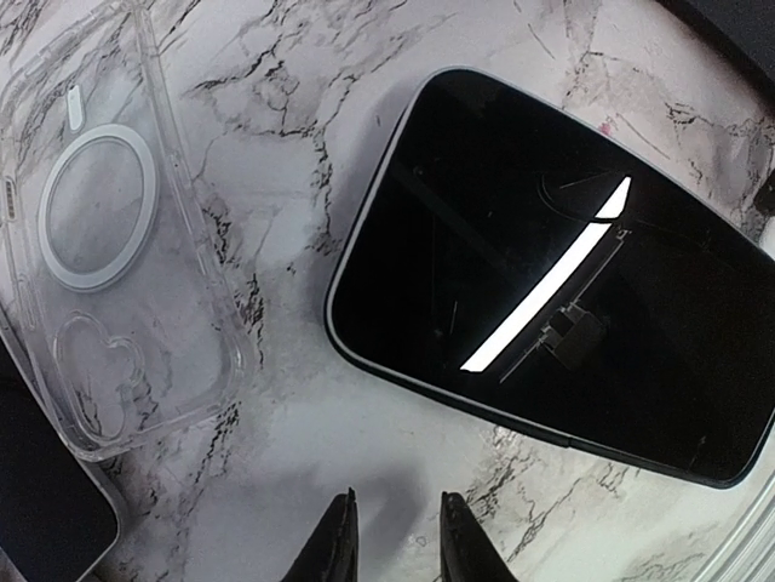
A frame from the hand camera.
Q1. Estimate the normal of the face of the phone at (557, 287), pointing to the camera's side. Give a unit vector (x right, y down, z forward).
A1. (-0.03, 0.01, -1.00)

